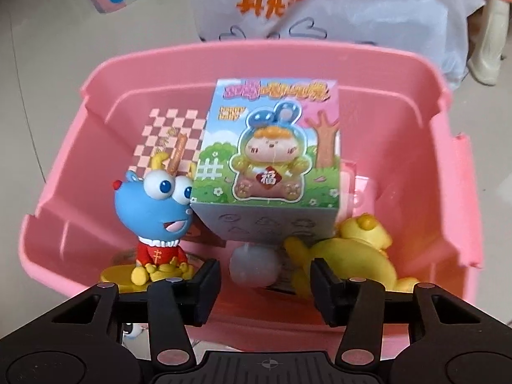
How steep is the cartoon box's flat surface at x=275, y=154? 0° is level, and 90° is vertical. 1°
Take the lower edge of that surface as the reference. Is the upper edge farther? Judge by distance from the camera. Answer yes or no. Yes
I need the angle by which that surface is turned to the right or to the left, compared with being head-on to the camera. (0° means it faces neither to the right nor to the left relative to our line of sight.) Left by 6°
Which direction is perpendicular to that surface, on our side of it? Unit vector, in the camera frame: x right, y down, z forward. x=-0.15, y=-0.40, z=-0.90
